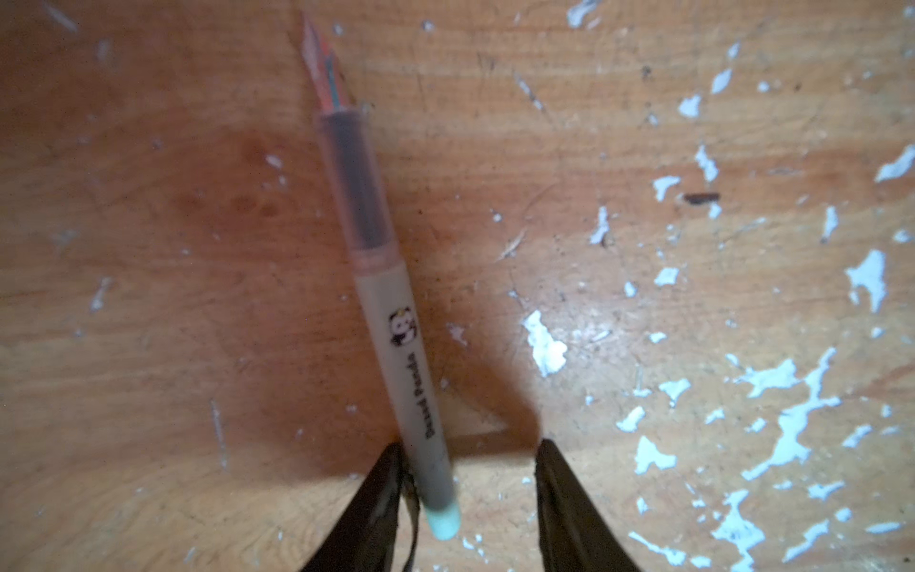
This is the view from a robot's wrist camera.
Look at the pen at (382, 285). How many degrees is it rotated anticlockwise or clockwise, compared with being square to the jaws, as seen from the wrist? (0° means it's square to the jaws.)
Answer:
anticlockwise by 12°
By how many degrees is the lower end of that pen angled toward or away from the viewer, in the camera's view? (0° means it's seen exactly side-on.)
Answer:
away from the viewer by 20°
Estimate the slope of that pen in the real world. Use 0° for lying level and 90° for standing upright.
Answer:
4°
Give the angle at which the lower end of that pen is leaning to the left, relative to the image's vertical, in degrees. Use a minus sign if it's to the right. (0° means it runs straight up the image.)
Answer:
-15
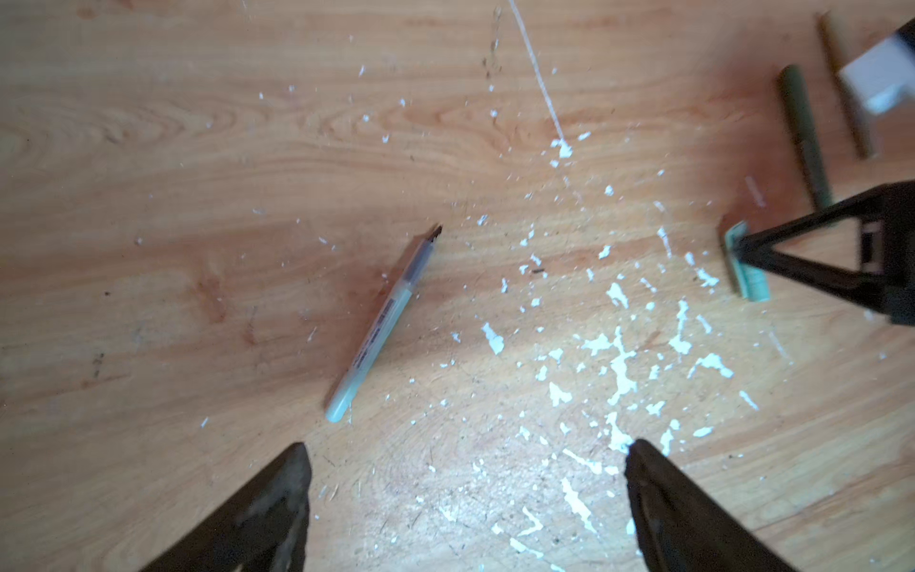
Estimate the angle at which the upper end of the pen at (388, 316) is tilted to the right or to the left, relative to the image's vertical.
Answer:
to the right by 29°
